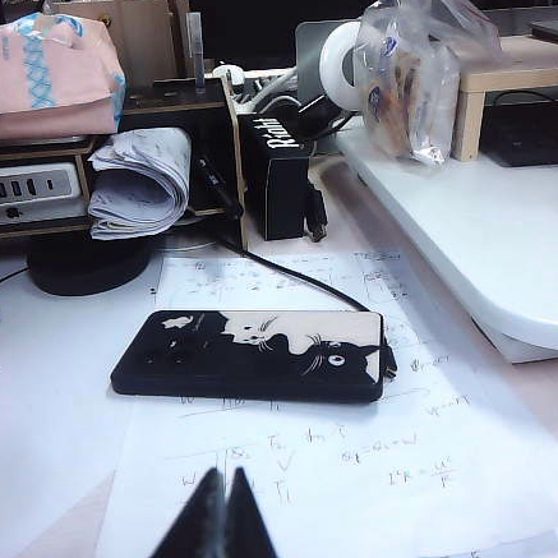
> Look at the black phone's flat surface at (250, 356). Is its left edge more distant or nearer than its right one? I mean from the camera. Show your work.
Normal (right, down, forward): [-0.08, -0.85, -0.52]
Result: more distant
